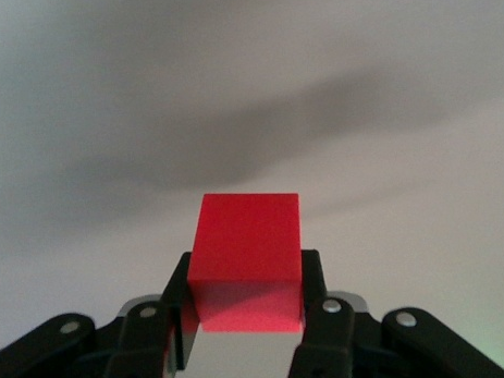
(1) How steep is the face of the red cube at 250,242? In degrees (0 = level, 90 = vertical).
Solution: 90°
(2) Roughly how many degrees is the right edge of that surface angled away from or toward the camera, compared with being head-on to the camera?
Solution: toward by 5°
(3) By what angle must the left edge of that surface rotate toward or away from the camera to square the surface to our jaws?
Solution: turn it toward the camera by 1°
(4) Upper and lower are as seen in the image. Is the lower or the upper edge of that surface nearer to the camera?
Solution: lower
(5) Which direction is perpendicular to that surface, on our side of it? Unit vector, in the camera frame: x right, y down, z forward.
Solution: x=-0.06, y=-0.66, z=-0.75
